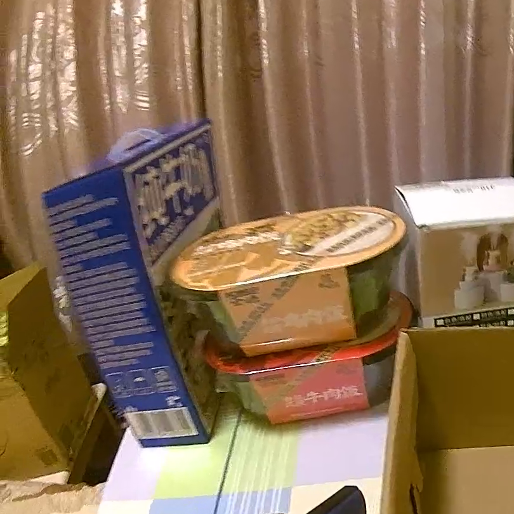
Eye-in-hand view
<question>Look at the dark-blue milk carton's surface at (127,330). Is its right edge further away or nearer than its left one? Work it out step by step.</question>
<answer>Normal (right, down, forward): [-0.20, 0.40, -0.89]
Result: Nearer</answer>
